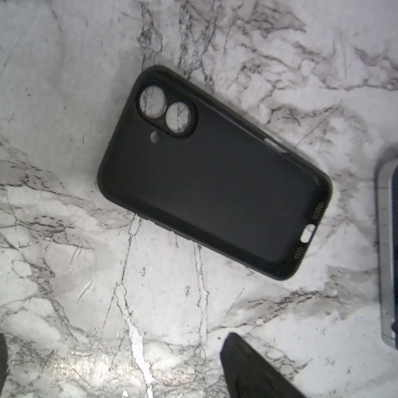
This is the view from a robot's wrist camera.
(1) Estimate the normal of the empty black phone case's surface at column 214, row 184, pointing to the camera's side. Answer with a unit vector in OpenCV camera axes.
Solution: x=0.49, y=0.09, z=-0.87
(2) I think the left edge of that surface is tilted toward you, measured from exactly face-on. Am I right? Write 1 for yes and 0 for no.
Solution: 1
